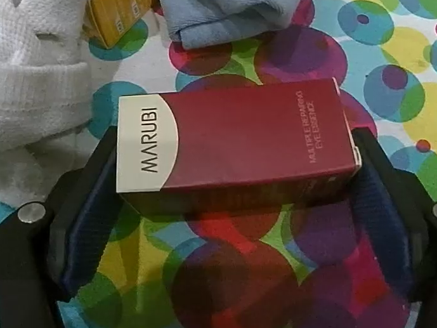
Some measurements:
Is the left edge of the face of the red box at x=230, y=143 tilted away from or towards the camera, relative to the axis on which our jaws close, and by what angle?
0°
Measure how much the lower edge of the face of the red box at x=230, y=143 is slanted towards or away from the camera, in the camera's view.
towards the camera by 21°
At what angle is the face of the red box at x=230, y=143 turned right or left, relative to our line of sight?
left by 1°
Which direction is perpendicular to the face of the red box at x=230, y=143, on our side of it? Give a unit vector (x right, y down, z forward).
(-0.04, -0.30, -0.95)
